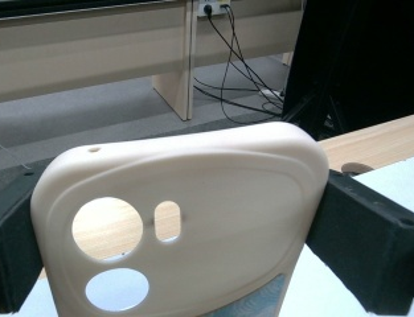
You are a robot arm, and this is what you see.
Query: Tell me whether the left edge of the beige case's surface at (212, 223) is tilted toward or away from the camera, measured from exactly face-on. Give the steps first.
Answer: Normal (right, down, forward): [0.30, 0.38, -0.87]
Result: Toward the camera
